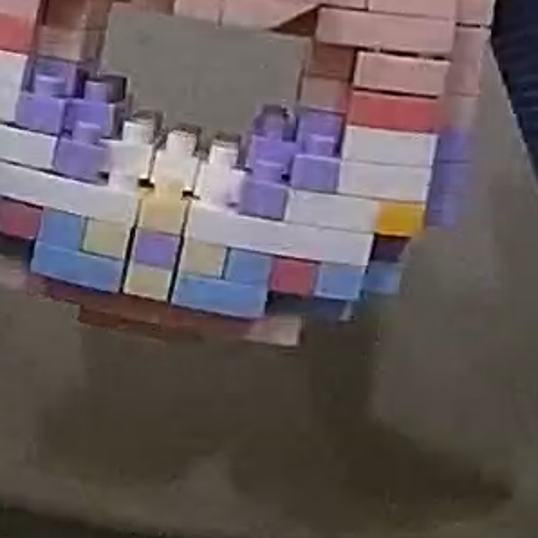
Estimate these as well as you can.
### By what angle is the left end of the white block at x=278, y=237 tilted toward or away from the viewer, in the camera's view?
toward by 9°

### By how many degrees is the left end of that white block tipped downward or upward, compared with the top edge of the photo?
up by 10°

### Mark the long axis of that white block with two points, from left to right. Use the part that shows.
x=186, y=219 and x=371, y=251

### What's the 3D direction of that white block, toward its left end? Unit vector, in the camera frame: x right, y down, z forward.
x=-0.97, y=-0.19, z=-0.16

